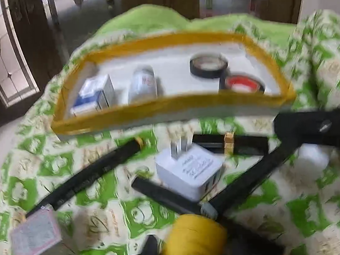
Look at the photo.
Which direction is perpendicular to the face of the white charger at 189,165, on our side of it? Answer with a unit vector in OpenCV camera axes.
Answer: [-0.03, -0.81, -0.58]
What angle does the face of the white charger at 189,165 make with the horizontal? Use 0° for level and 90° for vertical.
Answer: 9°
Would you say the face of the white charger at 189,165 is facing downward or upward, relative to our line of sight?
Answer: Upward
